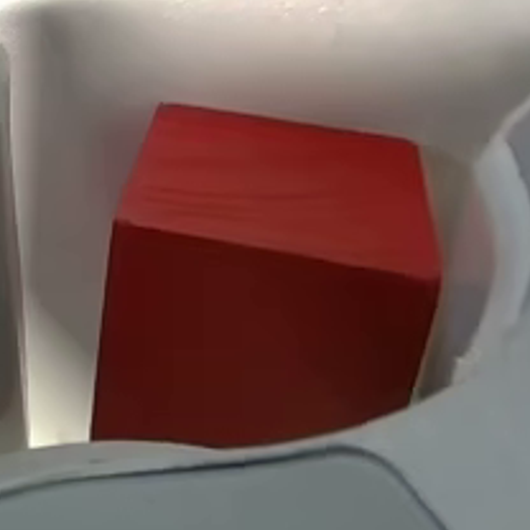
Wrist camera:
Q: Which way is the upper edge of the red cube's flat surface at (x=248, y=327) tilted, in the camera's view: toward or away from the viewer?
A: toward
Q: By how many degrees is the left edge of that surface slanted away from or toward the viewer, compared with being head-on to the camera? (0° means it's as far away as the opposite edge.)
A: away by 5 degrees
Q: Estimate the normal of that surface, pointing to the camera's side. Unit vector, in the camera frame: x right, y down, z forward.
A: (-0.06, 0.47, -0.88)
